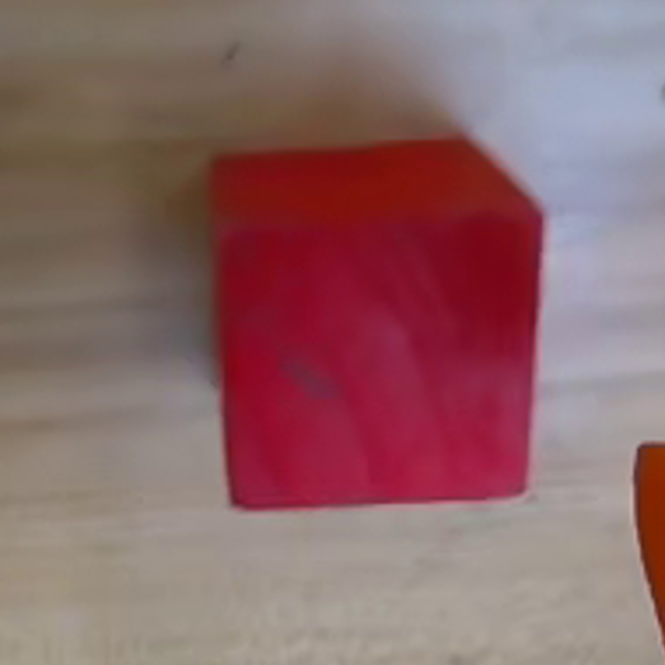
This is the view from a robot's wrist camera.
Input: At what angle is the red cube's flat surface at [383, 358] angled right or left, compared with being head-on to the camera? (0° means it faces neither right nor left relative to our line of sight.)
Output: right by 7°
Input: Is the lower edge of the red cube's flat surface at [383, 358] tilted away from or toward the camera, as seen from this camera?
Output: away from the camera
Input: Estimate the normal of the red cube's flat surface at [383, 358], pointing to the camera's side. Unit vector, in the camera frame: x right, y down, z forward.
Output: x=0.09, y=0.32, z=-0.94
